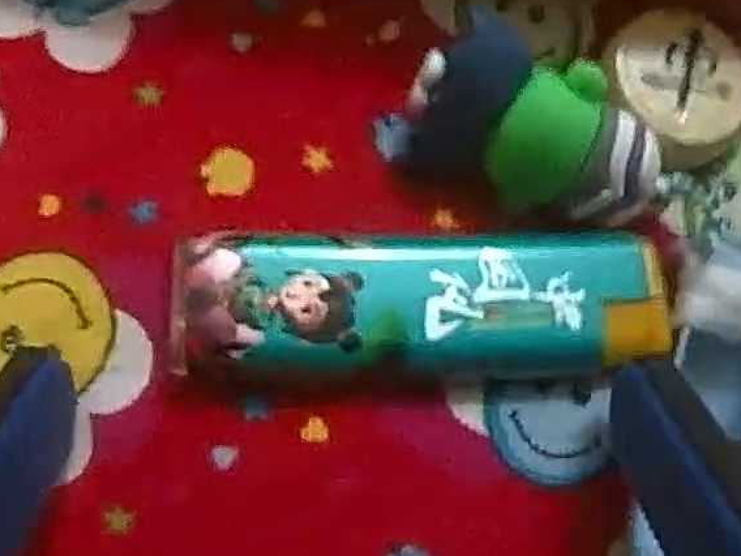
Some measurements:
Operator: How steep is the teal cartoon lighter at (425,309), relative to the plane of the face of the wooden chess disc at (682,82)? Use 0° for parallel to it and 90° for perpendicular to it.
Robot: 4°
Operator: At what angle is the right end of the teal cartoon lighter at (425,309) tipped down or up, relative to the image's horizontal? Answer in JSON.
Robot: {"direction": "none", "degrees": 0}
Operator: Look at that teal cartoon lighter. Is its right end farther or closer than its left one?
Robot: Farther
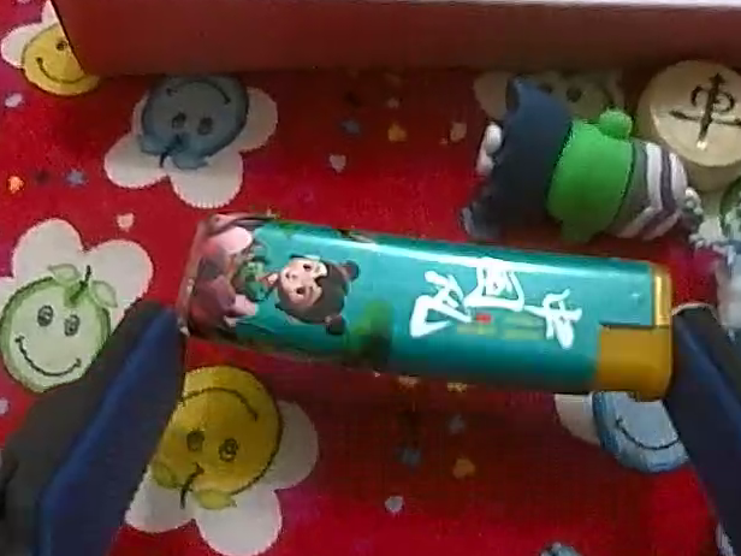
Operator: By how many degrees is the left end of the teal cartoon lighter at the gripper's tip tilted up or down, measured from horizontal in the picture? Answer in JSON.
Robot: {"direction": "up", "degrees": 8}
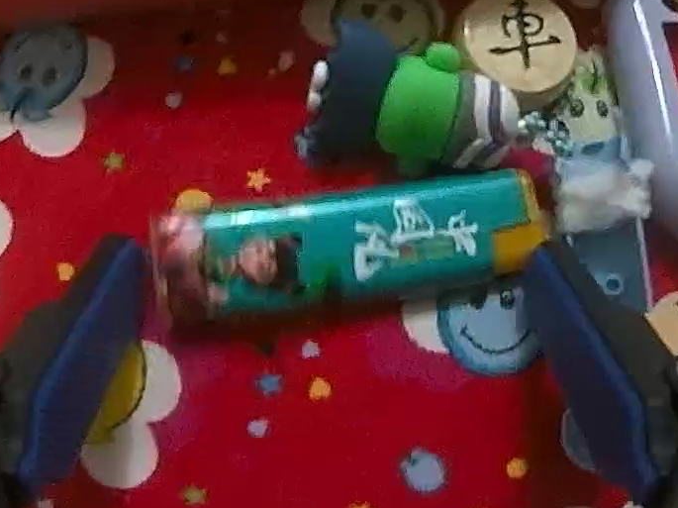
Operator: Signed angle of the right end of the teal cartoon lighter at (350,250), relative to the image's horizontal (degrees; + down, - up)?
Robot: -10
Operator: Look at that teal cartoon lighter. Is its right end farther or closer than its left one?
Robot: Farther
